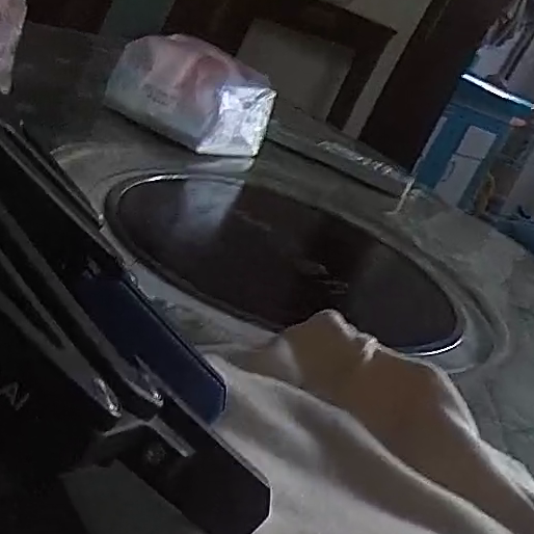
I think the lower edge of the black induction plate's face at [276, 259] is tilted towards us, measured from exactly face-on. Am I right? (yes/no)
yes

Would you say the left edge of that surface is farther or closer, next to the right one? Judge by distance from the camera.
closer

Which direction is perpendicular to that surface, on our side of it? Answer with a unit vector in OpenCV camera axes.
[0.33, -0.88, -0.34]

